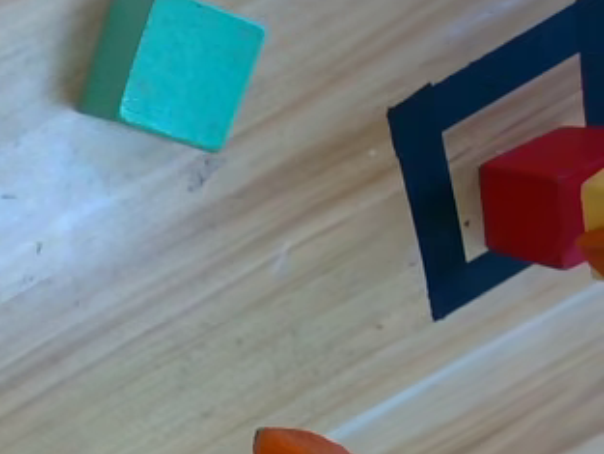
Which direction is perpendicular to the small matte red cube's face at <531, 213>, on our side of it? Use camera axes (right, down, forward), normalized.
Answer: (-0.82, 0.35, -0.45)
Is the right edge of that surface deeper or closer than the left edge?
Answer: closer
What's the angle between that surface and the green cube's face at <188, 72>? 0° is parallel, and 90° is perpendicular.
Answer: 90°
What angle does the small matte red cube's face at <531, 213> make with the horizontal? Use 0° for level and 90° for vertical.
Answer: 90°
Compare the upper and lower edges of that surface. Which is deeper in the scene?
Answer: the lower edge
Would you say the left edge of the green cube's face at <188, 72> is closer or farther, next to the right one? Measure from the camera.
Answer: closer
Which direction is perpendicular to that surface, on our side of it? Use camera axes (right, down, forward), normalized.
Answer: (0.54, 0.22, -0.81)
